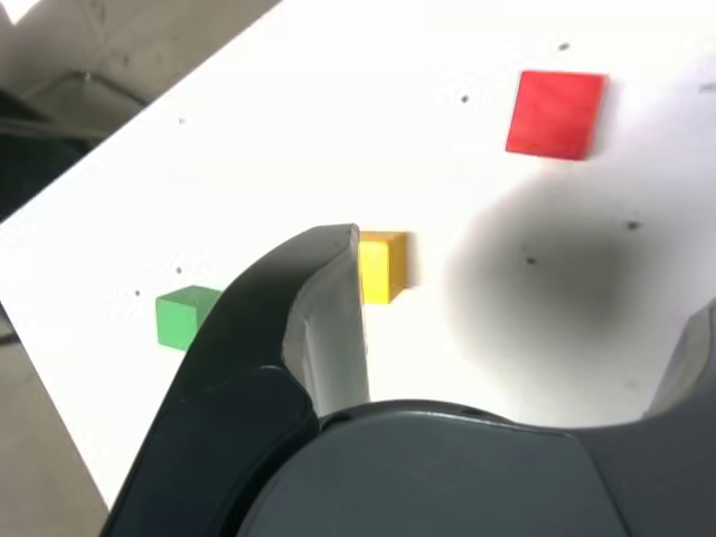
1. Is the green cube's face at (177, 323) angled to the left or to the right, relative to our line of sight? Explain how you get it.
Normal (right, down, forward): (-0.34, 0.18, -0.92)
Result: to the left
